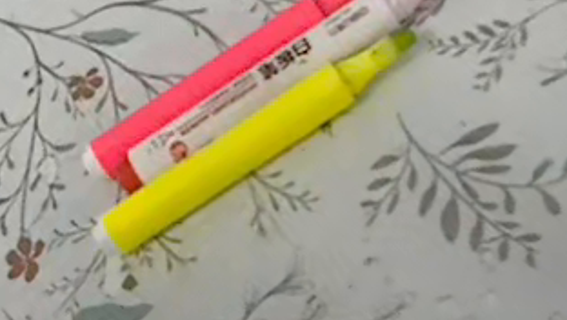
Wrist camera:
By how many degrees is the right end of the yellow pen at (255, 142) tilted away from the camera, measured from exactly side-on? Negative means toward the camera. -4
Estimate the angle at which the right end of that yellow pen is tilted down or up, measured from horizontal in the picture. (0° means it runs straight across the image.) 33° up
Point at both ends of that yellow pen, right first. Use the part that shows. (414, 36) and (107, 239)
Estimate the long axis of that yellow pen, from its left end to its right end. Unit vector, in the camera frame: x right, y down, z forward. x=0.84, y=-0.54, z=-0.05
